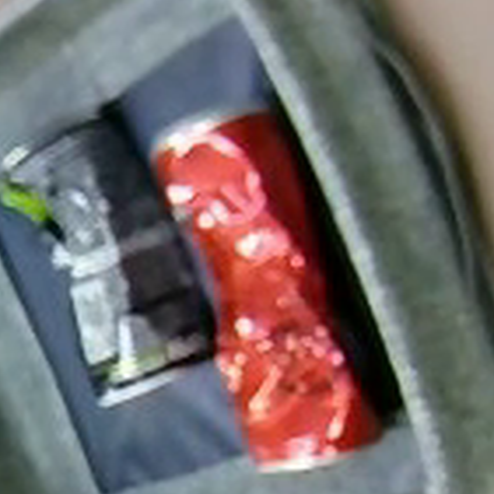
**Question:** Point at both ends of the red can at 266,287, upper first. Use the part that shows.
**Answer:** 216,112 and 307,465

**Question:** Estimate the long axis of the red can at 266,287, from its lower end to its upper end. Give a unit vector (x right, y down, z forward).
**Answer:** [-0.26, -0.96, -0.07]

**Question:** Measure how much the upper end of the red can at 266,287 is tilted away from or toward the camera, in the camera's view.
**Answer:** toward the camera by 6 degrees

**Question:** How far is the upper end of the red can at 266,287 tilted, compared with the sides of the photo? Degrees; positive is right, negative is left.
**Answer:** -14

